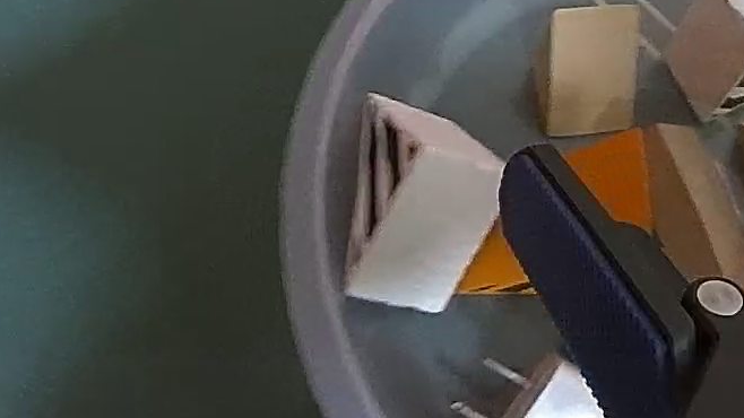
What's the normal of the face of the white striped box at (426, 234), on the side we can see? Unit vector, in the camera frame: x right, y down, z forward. (0.29, 0.46, -0.84)
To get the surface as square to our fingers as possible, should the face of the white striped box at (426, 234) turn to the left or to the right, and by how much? turn it 5° to the left
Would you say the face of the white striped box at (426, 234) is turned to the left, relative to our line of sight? nope
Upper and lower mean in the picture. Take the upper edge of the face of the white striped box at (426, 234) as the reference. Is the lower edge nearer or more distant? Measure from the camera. more distant
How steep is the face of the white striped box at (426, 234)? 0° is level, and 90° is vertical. 51°
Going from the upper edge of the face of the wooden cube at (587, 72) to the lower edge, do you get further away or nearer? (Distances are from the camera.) further away
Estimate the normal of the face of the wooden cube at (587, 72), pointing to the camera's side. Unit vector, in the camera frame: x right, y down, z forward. (0.06, 0.39, -0.92)
